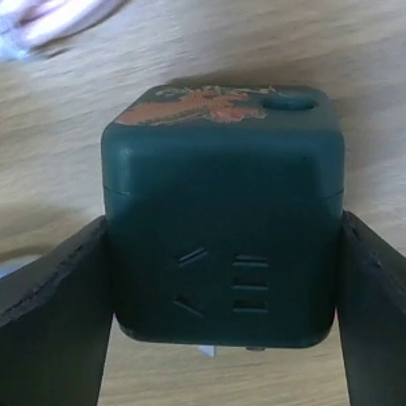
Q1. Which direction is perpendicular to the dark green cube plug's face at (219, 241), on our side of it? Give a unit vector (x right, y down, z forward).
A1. [-0.15, 0.38, -0.91]

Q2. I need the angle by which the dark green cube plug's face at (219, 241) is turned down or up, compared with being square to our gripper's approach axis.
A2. Up by 33°

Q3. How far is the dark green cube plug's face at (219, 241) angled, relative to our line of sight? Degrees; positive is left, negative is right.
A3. 7

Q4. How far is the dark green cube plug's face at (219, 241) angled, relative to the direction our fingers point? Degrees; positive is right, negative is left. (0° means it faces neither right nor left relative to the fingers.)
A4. -5

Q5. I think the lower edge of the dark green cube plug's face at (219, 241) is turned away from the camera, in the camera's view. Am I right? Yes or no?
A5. Yes

